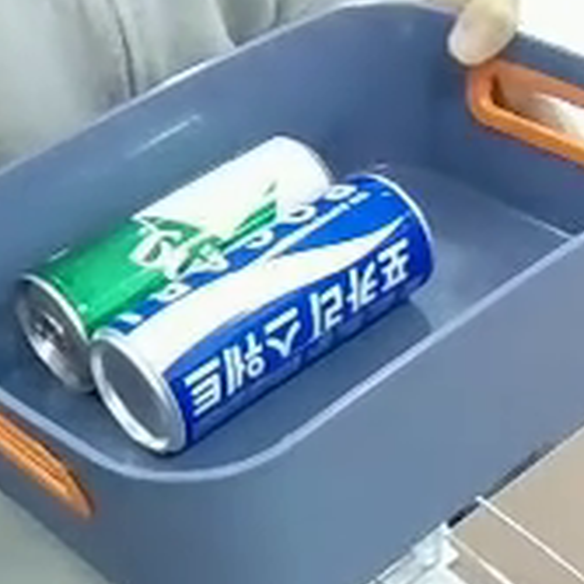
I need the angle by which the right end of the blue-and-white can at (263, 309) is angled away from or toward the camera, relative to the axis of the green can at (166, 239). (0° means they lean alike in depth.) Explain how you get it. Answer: Ends: right (418, 208); left (110, 413)
Axis, left to right (right, down, forward): x=0.73, y=-0.49, z=0.48
Other ends: right (314, 149); left (21, 333)
Other axis, left to right: x=0.72, y=-0.49, z=0.48
Result: 0°
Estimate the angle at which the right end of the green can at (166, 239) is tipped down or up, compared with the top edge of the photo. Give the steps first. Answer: Ends: right (314, 149); left (21, 333)
Result: 32° up
